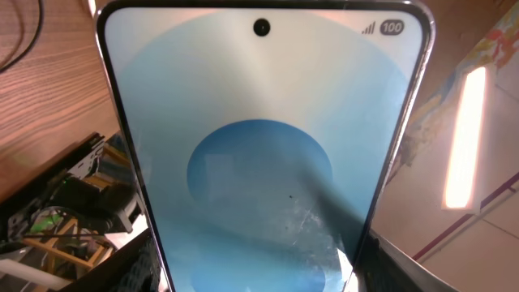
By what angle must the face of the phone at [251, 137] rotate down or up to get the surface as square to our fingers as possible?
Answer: turn it 3 degrees up
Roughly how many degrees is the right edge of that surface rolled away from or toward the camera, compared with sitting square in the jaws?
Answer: 1 degree toward the camera
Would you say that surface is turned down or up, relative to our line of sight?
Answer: down
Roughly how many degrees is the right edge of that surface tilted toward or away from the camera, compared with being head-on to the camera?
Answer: 3 degrees toward the camera
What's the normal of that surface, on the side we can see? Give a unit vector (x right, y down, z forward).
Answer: [-0.02, 0.48, -0.88]
